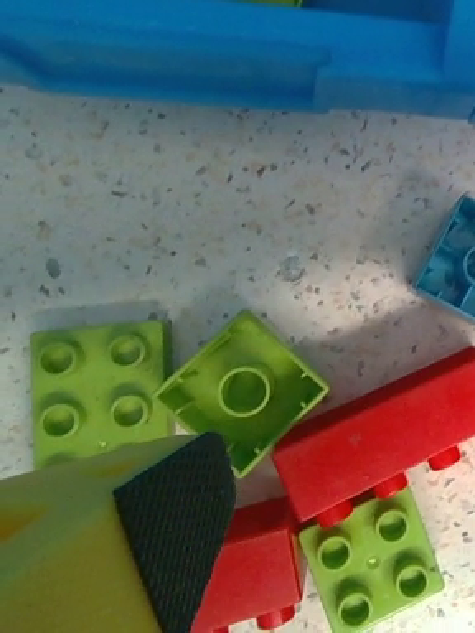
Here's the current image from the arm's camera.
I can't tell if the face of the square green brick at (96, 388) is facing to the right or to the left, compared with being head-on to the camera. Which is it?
left
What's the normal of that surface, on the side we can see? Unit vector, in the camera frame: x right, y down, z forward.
(-0.15, -0.01, -0.99)
